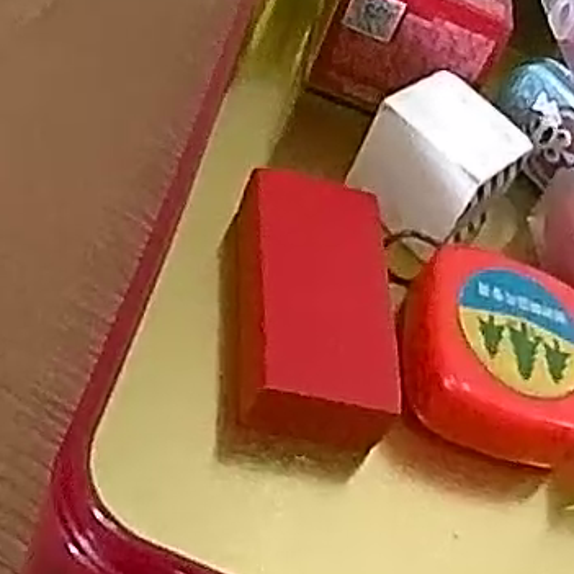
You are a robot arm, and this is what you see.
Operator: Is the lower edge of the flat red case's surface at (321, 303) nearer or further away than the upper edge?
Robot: Nearer.
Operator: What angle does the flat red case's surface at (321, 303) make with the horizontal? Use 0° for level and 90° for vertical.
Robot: 2 degrees.
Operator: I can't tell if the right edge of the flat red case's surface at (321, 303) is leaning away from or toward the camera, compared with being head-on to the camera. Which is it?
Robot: Away from the camera.
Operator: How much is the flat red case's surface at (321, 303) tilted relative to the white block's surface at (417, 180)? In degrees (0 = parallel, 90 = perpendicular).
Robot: 82 degrees.
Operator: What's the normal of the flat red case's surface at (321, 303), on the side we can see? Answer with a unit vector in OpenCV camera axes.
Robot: x=0.29, y=-0.58, z=-0.76
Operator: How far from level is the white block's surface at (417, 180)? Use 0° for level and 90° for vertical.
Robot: 84 degrees.
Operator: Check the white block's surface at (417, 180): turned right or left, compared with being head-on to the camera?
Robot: Left.
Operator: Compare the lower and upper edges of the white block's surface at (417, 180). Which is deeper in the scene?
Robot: The lower edge.
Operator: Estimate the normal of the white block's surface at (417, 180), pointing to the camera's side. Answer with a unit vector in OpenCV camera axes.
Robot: x=-0.59, y=0.40, z=-0.70
